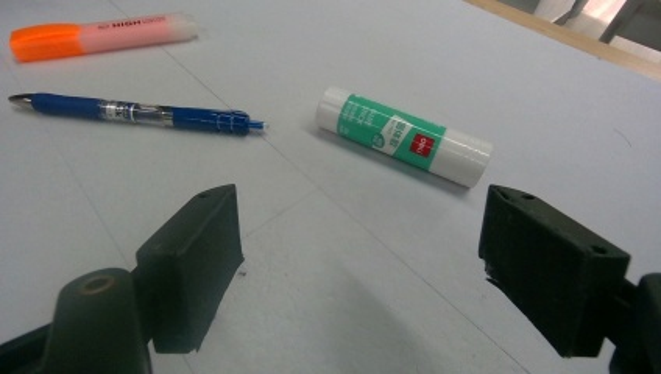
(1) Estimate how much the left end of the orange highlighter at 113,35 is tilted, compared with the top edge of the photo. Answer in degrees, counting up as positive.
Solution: -7
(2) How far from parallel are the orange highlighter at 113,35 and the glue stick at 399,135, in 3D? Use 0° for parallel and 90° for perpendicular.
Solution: 52°.
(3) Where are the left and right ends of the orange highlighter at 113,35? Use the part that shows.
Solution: 10,47 and 195,25
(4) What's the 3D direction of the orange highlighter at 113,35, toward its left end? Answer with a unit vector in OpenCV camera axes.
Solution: x=-0.91, y=0.28, z=-0.32
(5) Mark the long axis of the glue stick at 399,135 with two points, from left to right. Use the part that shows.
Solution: 318,105 and 485,167
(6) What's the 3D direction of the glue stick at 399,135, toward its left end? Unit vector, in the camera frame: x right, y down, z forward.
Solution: x=-0.89, y=-0.39, z=0.25
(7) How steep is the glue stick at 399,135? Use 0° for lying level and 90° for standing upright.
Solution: 1°.
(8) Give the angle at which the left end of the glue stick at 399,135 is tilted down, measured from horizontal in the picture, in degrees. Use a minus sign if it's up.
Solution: -21
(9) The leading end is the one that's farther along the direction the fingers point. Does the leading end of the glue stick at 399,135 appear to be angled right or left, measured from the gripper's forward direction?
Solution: Left.
